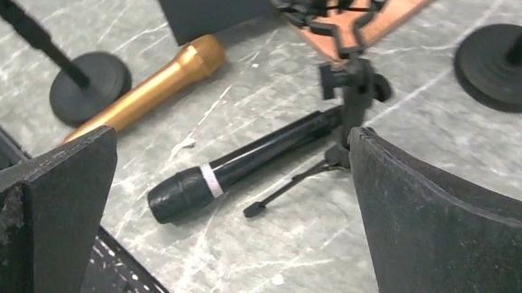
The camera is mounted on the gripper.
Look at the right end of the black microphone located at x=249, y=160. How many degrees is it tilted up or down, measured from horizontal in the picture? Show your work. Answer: Ends: right x=343, y=110; left x=151, y=210
Result: up by 27 degrees
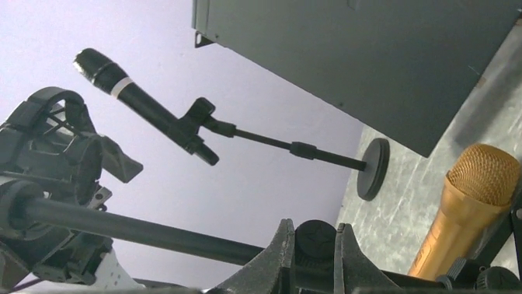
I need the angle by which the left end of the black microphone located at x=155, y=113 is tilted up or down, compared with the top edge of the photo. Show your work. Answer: Ends: left x=78, y=54; right x=217, y=161
Result: up by 38 degrees
